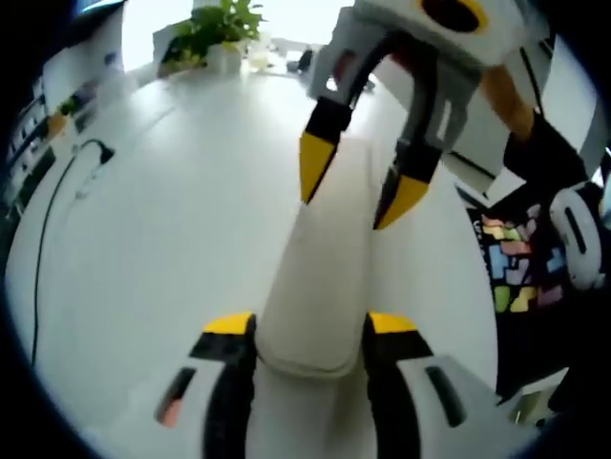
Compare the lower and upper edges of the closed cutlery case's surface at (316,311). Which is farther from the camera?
The upper edge

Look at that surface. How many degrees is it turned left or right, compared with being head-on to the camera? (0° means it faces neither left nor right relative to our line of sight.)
8° right

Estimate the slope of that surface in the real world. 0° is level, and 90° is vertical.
1°

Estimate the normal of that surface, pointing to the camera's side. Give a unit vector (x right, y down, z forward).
[0.09, -0.58, -0.81]

